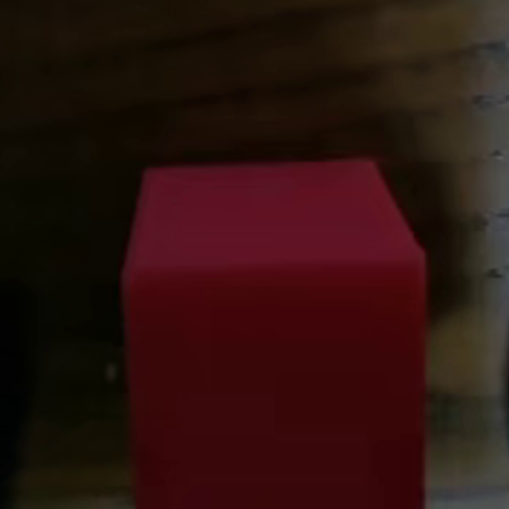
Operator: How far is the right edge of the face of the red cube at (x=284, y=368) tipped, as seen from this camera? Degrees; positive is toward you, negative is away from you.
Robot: -4
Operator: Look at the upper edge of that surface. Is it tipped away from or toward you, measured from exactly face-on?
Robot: toward
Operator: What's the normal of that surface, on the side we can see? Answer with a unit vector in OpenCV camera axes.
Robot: x=0.03, y=0.35, z=-0.94
